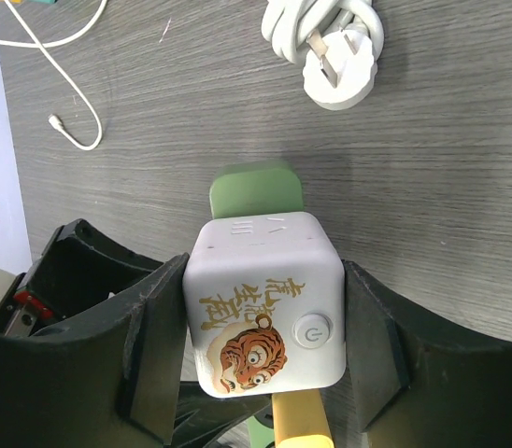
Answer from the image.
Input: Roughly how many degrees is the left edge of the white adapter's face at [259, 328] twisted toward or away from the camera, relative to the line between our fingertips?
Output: 3 deg toward
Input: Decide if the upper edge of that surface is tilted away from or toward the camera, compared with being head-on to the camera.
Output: toward
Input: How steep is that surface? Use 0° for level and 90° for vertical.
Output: 43 deg
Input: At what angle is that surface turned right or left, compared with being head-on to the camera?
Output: 1 deg right
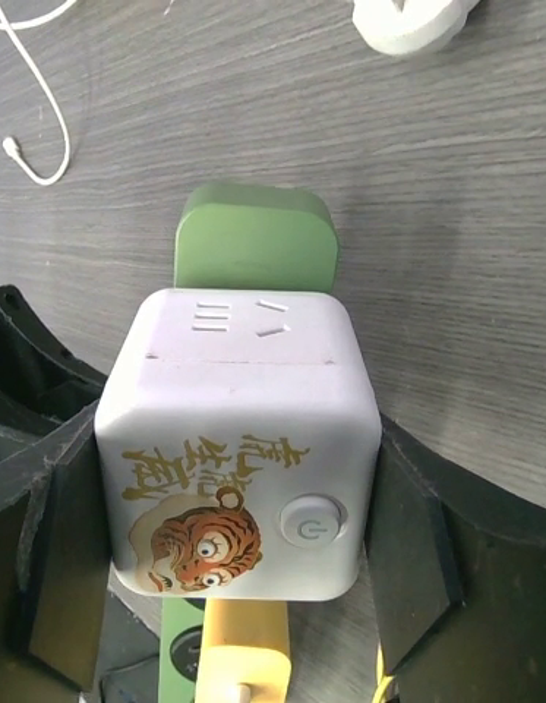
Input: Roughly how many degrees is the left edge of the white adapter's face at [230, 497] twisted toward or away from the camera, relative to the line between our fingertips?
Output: 1 deg toward
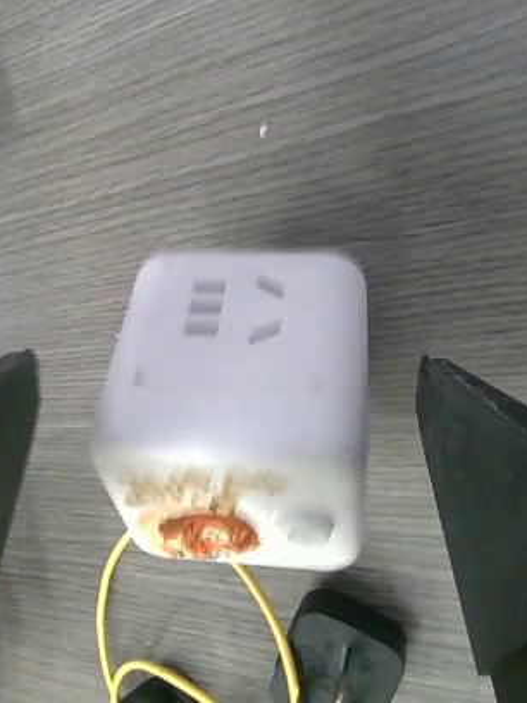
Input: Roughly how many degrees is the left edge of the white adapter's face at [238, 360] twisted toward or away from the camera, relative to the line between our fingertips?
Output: 7 deg away
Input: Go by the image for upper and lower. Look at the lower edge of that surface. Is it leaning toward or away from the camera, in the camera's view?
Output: toward
